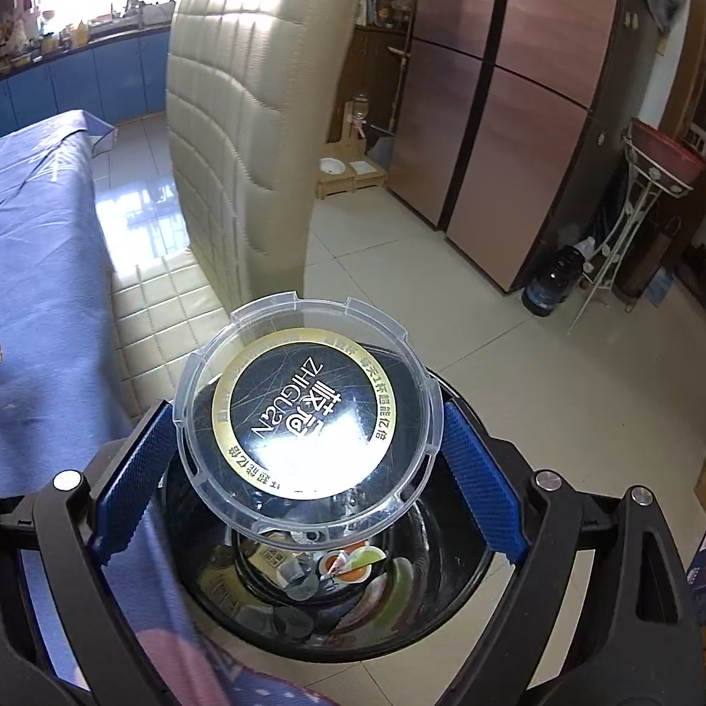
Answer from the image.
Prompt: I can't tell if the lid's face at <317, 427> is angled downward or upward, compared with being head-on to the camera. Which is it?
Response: Up.

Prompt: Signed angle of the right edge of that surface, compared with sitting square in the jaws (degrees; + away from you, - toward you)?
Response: 0

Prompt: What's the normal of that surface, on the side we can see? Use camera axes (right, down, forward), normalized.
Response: [0.10, -0.46, -0.88]

